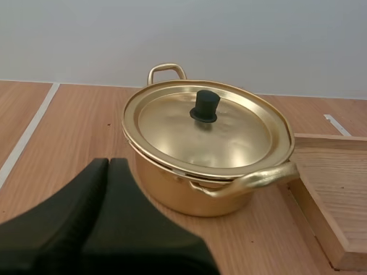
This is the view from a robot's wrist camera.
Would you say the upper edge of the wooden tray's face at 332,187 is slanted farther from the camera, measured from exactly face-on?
Yep
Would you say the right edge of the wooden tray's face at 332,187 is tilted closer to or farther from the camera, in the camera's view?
Farther from the camera
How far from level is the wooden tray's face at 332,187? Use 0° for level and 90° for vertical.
0°
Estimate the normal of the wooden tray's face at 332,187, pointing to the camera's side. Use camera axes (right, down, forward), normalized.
x=0.13, y=-0.79, z=-0.60
